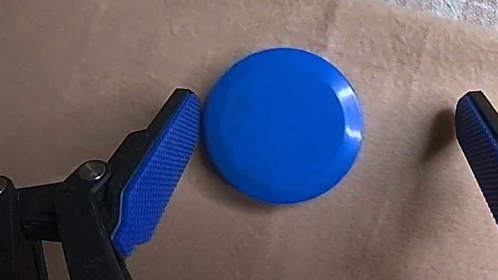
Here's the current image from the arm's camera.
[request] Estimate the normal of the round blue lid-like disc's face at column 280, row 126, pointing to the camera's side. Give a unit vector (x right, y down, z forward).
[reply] x=-0.20, y=0.05, z=-0.98
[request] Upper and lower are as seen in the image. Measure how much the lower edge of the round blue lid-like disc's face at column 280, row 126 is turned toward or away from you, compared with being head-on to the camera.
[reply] 1 deg away
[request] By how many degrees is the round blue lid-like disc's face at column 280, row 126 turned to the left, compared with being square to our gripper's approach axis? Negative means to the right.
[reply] 0
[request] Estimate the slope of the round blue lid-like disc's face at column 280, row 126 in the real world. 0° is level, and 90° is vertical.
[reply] 3 deg
